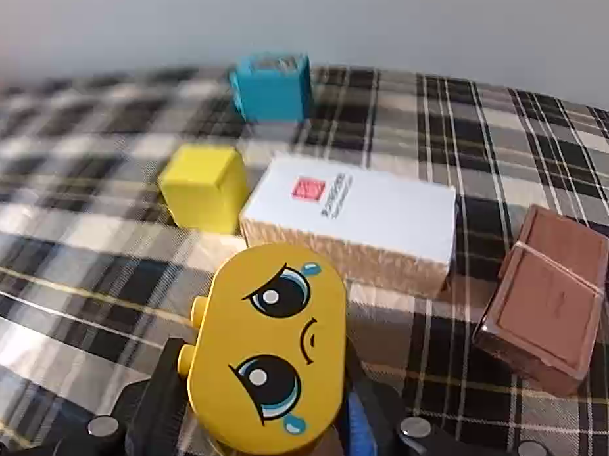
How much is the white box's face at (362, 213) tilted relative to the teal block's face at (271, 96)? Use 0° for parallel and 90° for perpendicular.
73°.
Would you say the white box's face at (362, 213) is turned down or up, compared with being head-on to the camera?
Up.
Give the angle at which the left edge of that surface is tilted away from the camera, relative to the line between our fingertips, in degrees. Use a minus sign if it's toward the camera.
10
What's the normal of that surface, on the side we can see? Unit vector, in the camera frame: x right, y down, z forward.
(-0.08, -0.63, -0.77)
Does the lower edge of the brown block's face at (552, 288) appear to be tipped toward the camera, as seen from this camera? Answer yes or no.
Yes.
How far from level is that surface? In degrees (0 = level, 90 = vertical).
2°.
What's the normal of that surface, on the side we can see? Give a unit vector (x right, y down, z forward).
(-0.08, -0.68, -0.73)
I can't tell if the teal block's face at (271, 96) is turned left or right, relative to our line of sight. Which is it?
Left.
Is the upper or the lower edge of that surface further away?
Lower.
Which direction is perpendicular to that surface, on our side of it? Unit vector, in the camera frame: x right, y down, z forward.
(-0.21, 0.55, -0.81)
